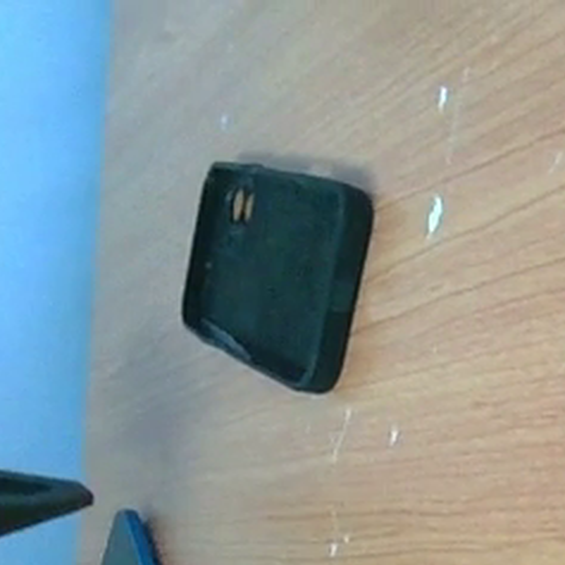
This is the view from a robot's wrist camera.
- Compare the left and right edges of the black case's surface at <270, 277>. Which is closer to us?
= Right
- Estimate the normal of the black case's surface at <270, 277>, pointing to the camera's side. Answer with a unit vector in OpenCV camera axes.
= [-0.91, -0.20, -0.35]
